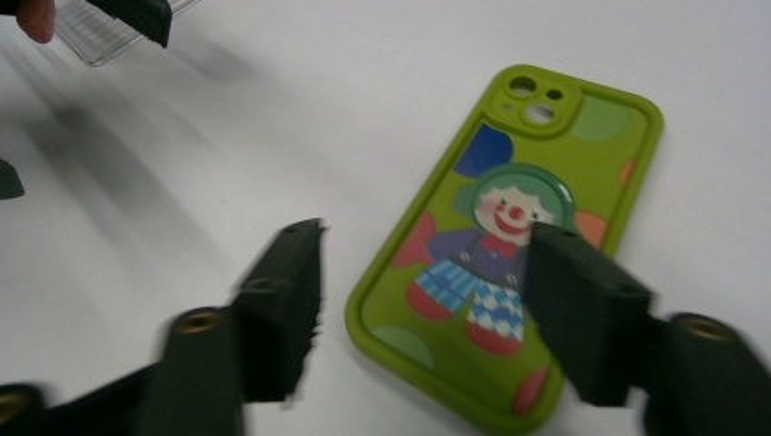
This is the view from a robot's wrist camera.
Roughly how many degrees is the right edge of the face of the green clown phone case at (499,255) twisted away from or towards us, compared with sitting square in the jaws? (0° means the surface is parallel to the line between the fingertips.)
8° towards.
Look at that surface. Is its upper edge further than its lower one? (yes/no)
Yes.
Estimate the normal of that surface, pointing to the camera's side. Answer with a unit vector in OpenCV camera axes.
(-0.14, -0.48, -0.87)
